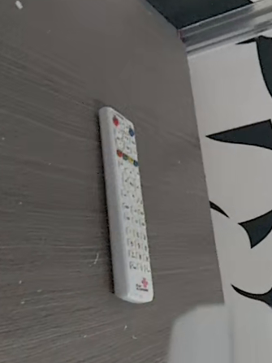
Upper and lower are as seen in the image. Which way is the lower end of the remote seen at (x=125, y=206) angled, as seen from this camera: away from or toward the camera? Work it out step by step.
Ends: lower (x=133, y=304); upper (x=116, y=105)
Axis, upper to lower (right, down, forward): x=0.08, y=0.93, z=-0.36
Result: toward
